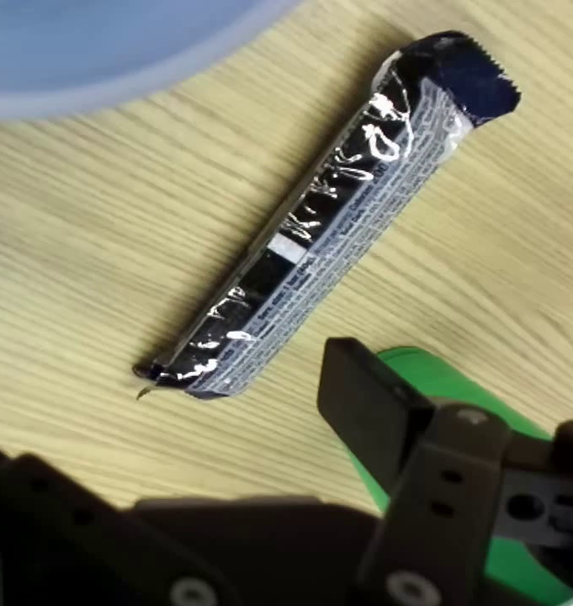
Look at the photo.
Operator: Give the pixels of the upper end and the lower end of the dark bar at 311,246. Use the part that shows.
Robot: 481,42 and 176,408
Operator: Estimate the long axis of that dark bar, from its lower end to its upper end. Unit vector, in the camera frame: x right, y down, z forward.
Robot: [0.60, -0.76, -0.23]
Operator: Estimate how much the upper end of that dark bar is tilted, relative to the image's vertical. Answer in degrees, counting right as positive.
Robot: 40
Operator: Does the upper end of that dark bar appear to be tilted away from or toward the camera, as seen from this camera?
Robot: Toward.
